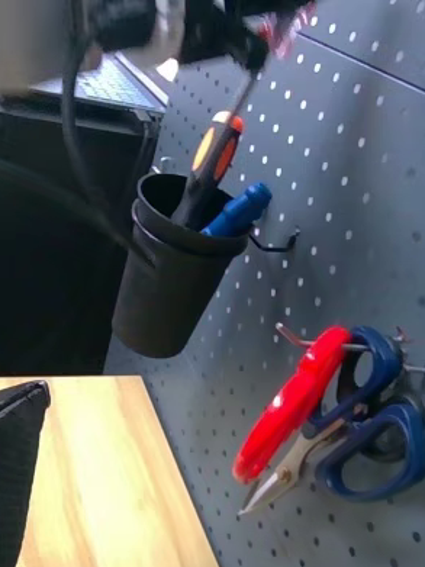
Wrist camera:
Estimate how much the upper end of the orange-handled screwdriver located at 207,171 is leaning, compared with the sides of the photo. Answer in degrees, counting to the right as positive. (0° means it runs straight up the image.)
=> 24
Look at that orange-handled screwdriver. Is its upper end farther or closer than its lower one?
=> closer
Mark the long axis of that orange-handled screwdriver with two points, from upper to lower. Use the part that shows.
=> 233,114 and 183,225
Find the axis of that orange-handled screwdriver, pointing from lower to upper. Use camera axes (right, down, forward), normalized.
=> [0.41, -0.82, -0.40]
